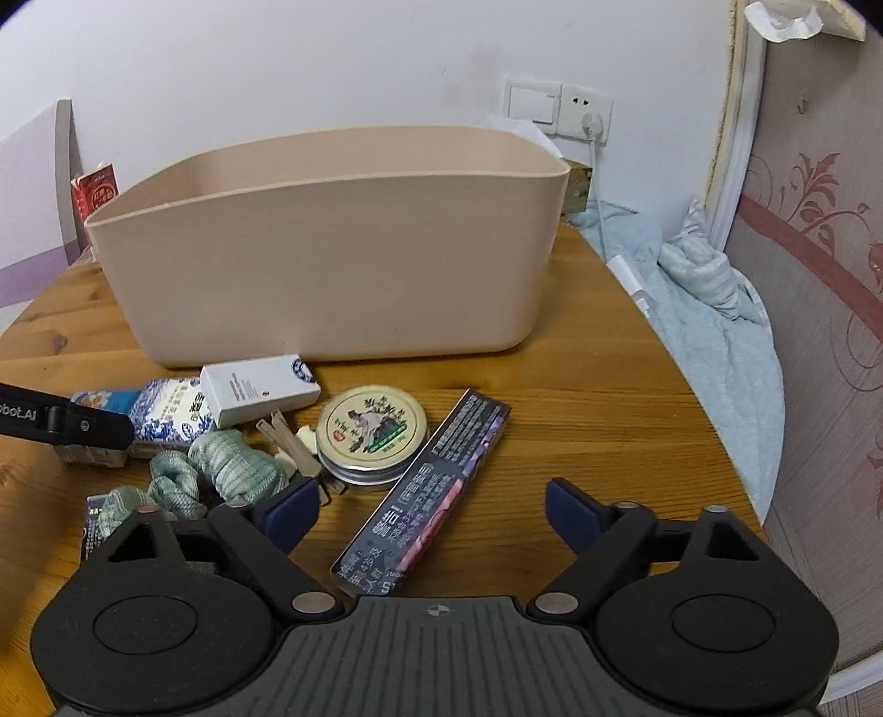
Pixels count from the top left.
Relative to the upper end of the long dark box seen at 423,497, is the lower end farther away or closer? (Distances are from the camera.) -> Closer
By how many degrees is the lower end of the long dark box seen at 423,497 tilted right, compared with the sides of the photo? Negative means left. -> -36
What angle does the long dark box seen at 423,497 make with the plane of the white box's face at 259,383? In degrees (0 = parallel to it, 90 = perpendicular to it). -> 15°
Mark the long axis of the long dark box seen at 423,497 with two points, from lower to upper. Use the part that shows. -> 350,595 and 495,396
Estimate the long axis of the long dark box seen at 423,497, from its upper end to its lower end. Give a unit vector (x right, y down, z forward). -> x=-0.50, y=0.54, z=-0.68
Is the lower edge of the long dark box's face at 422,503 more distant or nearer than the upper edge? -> Nearer
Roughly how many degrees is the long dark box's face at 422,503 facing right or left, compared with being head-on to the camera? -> 1° right
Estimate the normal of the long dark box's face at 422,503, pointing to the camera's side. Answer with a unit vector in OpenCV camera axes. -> x=0.05, y=-0.77, z=-0.64
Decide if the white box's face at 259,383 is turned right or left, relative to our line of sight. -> Right
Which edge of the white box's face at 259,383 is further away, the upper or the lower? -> The upper edge
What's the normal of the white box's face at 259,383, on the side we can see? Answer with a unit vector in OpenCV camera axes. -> x=0.43, y=-0.74, z=-0.52
